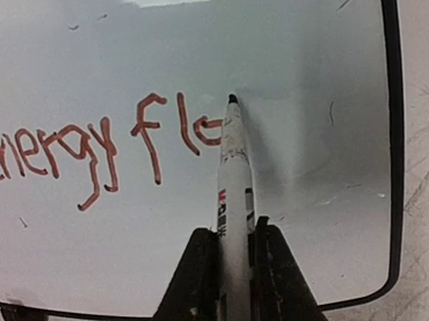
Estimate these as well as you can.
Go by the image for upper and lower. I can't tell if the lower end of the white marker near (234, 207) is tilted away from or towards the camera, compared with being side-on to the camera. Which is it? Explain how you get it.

Ends: lower (235, 320); upper (233, 95)
Axis, upper to lower (right, down, forward): x=-0.04, y=0.57, z=-0.82
Result: Towards the camera.

